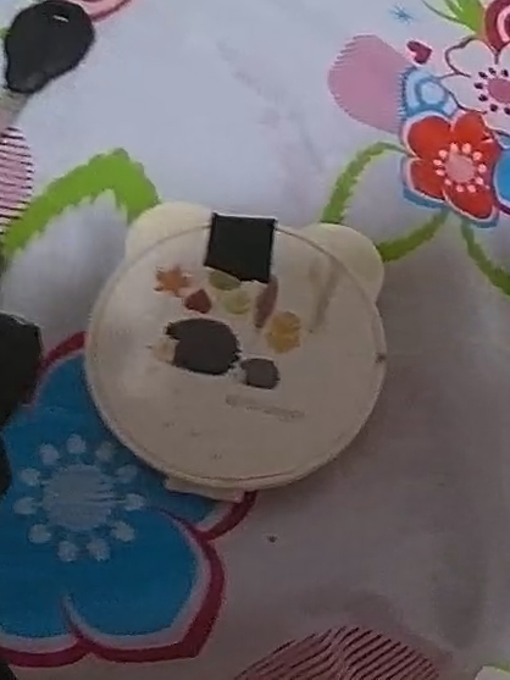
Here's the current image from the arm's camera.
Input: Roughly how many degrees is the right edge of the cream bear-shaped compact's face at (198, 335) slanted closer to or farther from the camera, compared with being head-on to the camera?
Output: closer to the camera by 6°
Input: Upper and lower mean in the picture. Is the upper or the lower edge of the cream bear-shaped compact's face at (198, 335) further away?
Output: the upper edge
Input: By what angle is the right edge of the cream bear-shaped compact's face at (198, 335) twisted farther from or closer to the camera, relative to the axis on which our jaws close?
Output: farther from the camera by 1°
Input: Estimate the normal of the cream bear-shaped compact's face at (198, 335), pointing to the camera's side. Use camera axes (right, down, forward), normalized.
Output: (-0.04, -0.31, -0.95)
